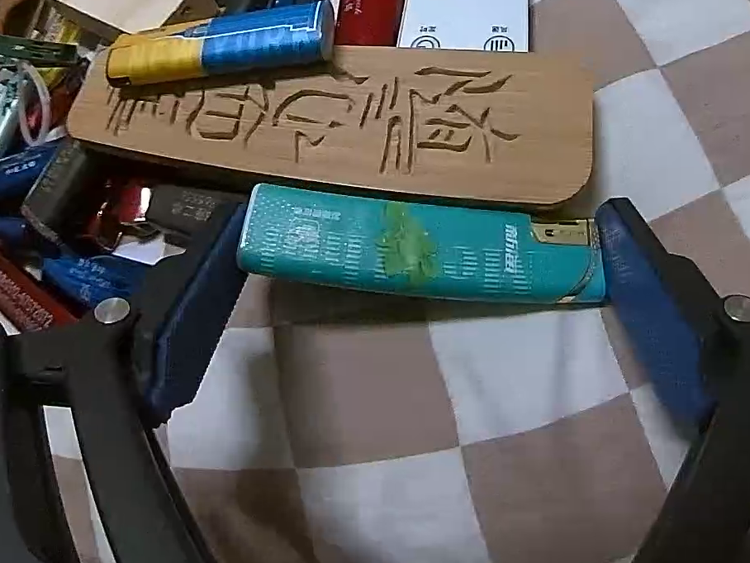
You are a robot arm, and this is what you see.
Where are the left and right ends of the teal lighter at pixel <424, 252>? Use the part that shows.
<242, 221> and <607, 267>

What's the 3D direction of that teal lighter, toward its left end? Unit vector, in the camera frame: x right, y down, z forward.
[-0.99, -0.15, 0.07]

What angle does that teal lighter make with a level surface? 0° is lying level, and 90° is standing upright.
16°.

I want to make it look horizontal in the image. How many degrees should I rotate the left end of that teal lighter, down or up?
Turn it down by 7°.

